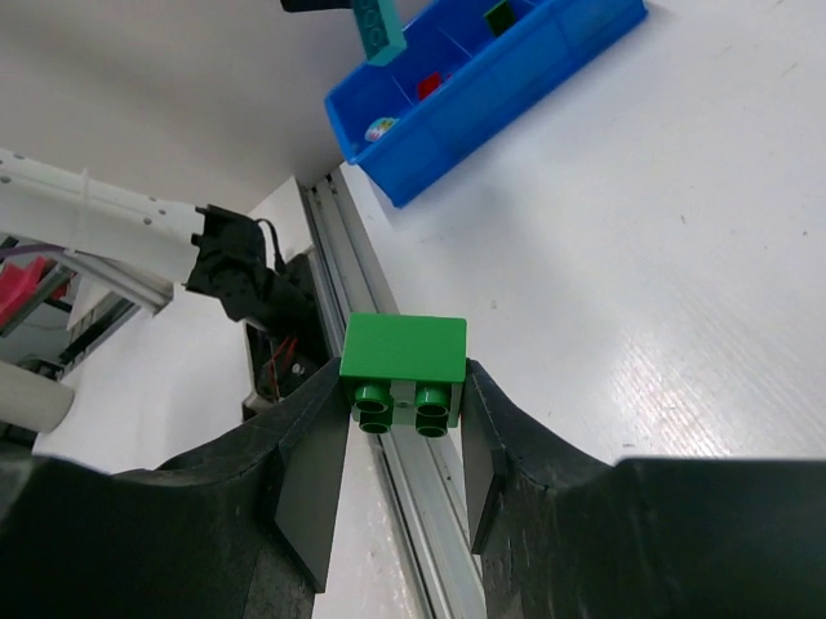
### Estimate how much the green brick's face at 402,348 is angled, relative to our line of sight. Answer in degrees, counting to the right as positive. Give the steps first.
Normal (right, down, forward): x=-0.04, y=-0.43, z=-0.90
Result: -3

